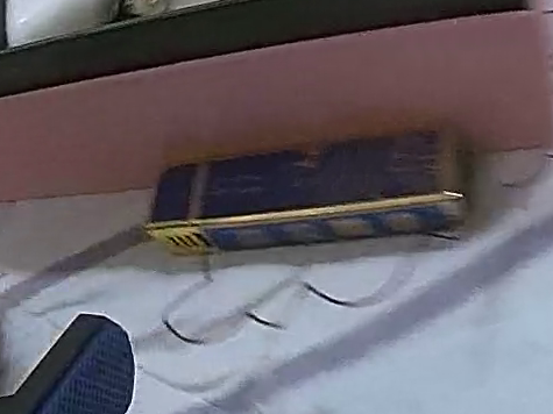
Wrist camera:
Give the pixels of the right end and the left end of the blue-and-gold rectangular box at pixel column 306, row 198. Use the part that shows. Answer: column 467, row 178 and column 146, row 216
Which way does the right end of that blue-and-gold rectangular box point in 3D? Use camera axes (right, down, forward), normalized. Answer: x=0.91, y=-0.11, z=-0.40
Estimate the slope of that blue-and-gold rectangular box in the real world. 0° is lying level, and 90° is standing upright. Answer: 1°
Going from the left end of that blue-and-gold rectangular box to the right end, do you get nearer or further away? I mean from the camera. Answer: Nearer
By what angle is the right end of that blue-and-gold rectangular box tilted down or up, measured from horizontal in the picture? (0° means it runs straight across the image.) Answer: Up by 7°
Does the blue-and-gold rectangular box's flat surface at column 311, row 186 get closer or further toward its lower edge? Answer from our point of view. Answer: Closer
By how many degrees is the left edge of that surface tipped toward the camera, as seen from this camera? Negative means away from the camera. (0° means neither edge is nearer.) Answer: -25
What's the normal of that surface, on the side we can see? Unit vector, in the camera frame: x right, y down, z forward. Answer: x=-0.41, y=-0.41, z=-0.81
